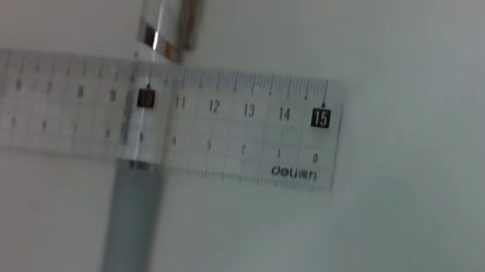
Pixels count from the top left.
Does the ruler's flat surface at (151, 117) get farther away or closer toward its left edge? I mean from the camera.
Farther away

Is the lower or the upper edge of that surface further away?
Upper

